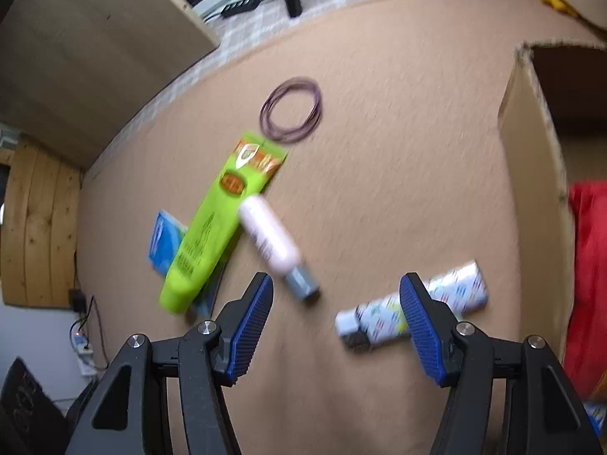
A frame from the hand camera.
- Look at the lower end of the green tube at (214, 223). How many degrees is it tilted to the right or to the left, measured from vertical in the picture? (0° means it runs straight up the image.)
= To the left by 29°
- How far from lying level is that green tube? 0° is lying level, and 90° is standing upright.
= 9°
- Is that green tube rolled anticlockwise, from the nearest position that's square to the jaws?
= Nope
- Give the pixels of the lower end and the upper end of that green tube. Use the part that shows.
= (170, 312) and (267, 138)
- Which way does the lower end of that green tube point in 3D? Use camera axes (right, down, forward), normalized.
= (-0.52, 0.85, 0.01)
